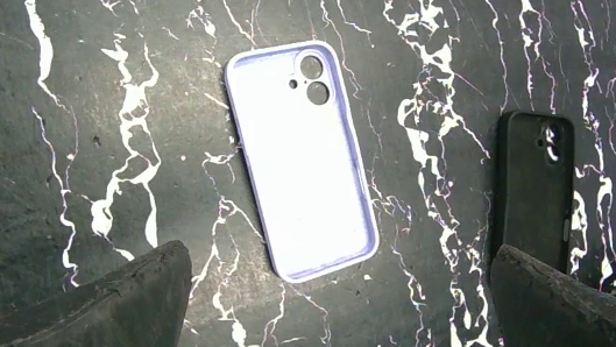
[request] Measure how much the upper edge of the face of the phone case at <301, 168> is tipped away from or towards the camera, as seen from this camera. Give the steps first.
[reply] Normal (right, down, forward): [0.31, 0.00, -0.95]
Result: 0 degrees
